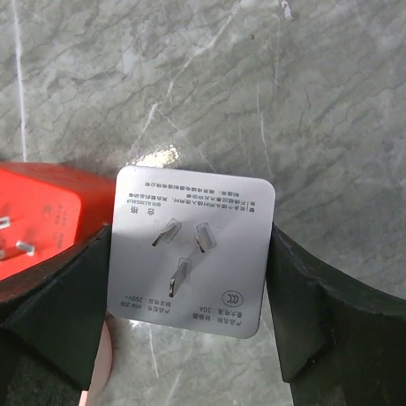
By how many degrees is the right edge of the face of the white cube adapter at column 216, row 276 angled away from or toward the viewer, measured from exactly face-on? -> toward the viewer by 6 degrees
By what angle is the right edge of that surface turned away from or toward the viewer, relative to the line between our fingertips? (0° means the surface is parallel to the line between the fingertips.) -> toward the viewer by 7 degrees
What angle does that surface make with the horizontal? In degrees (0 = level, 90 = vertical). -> 5 degrees
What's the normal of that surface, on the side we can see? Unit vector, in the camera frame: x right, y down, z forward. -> [-0.13, 0.04, -0.99]
